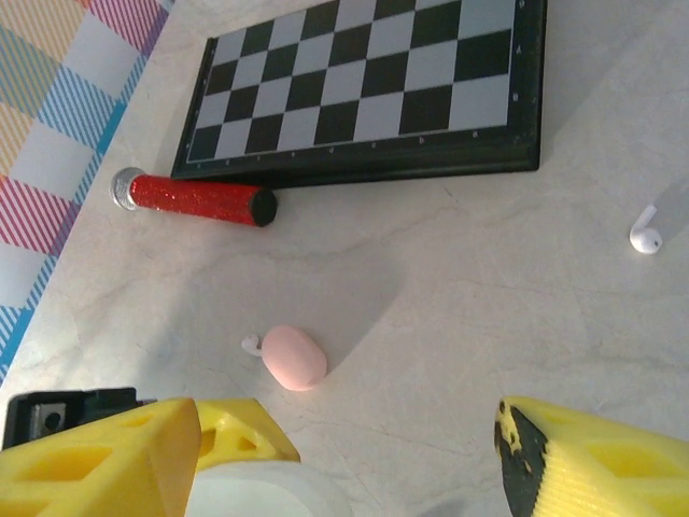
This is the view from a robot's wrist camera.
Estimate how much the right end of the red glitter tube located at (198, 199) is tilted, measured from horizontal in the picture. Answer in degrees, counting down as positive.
8
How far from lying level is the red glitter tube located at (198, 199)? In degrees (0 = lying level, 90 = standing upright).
2 deg.
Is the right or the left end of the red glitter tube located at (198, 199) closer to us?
The right end.
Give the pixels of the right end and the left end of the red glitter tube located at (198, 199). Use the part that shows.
(276, 210) and (111, 187)
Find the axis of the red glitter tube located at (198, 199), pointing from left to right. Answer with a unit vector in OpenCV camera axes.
[0.86, 0.17, -0.47]
